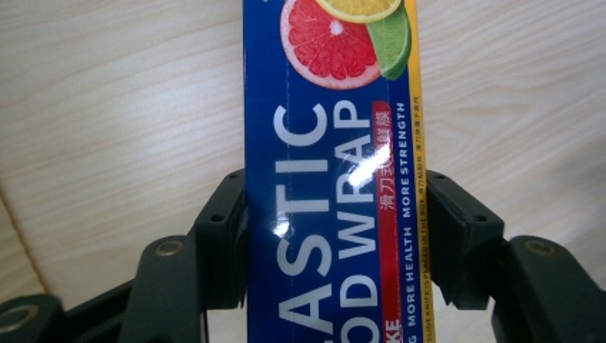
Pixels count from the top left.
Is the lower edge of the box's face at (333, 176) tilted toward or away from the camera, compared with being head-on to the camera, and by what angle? 4° toward
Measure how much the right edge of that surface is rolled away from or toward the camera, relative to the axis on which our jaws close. 3° away
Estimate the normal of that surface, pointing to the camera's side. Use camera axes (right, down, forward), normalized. [0.06, -0.09, -0.99]
